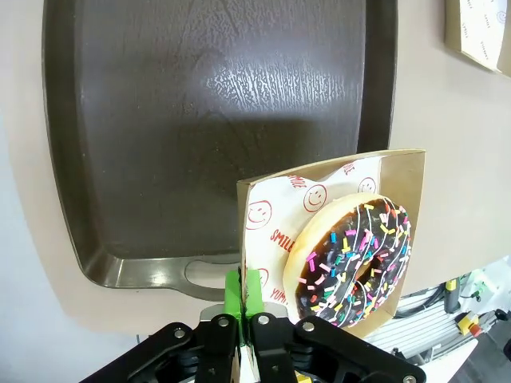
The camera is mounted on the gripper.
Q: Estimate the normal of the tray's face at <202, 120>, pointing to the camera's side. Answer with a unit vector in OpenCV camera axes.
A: x=0.20, y=0.37, z=-0.91
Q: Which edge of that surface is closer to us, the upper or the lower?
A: the upper edge
